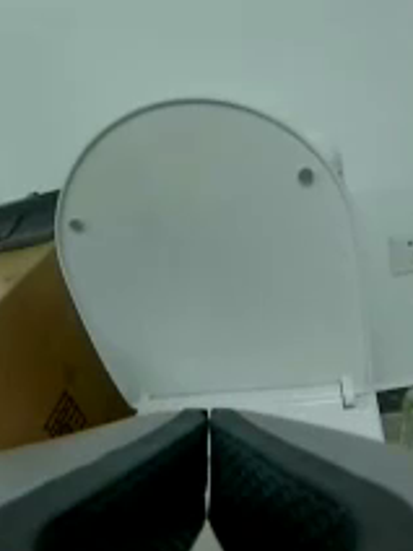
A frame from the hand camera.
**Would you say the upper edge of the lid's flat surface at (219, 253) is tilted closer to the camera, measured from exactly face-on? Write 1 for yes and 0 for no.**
1

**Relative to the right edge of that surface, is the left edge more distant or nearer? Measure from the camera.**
more distant

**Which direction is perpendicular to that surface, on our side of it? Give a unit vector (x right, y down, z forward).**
[-0.19, 0.47, -0.86]

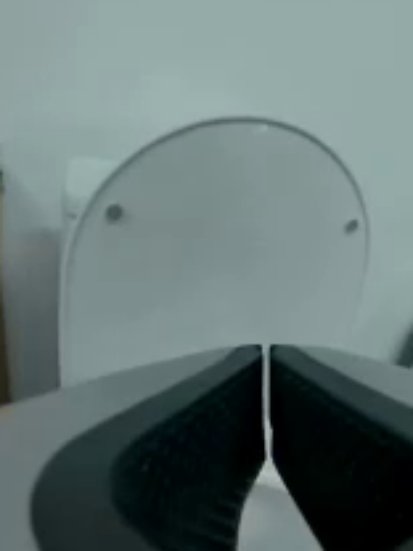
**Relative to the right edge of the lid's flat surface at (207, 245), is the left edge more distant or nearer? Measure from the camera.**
nearer

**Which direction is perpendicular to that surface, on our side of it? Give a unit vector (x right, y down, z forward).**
[0.28, 0.44, -0.85]

